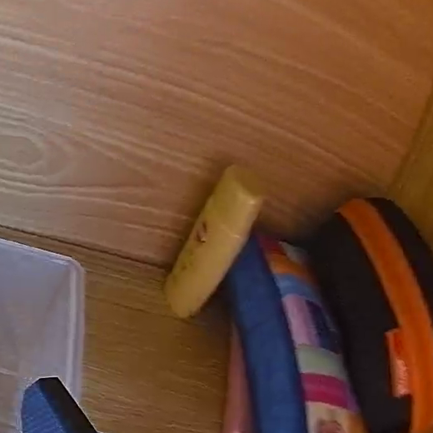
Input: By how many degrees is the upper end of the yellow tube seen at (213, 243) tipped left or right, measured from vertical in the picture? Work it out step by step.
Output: Ends: upper (249, 170); lower (173, 314)
Result: 28° right
